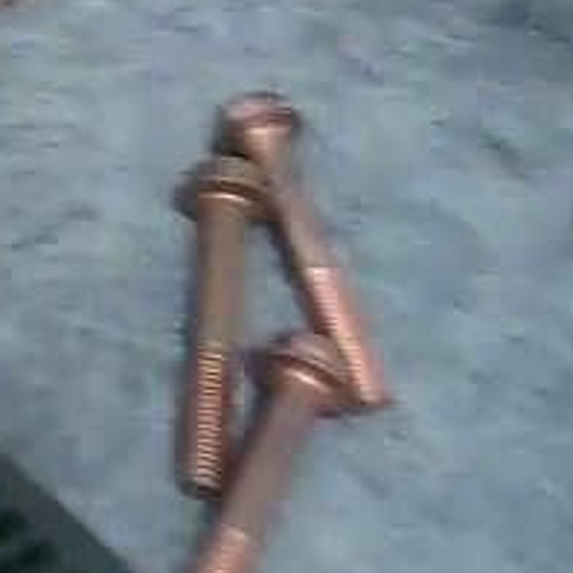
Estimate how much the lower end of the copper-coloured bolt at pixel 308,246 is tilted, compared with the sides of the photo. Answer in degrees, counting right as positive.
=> 23
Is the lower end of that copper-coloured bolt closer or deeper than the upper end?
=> Closer
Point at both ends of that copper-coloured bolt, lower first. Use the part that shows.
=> 375,407 and 244,94
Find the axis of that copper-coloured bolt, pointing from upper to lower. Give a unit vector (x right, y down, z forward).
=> x=0.30, y=0.85, z=-0.43
